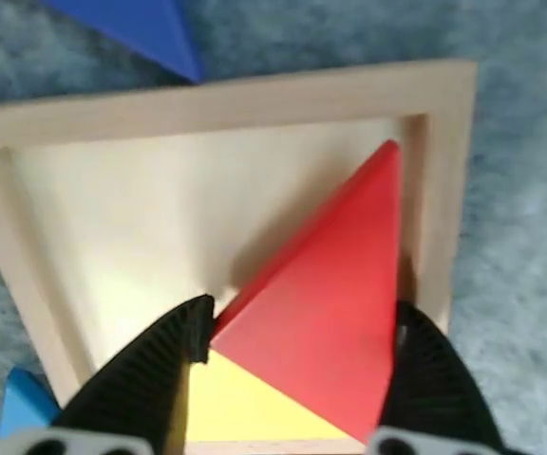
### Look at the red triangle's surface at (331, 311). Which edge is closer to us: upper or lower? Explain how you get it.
Normal (right, down, forward): (0.03, 0.41, -0.91)
Result: upper

